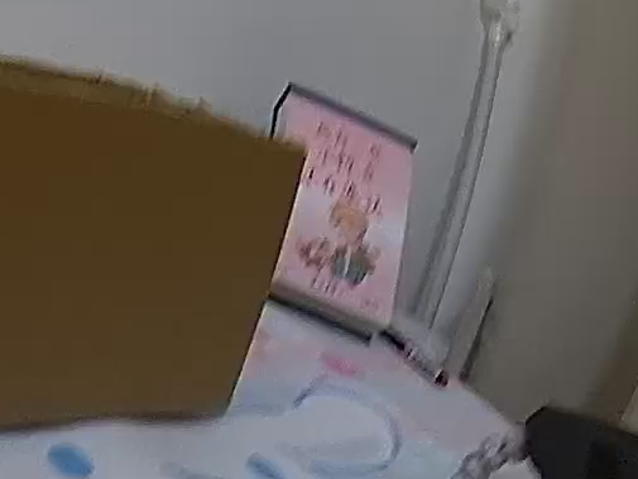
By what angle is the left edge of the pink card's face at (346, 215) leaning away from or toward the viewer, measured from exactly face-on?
toward the viewer by 24 deg
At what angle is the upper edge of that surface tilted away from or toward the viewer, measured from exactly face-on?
away from the viewer by 17 deg
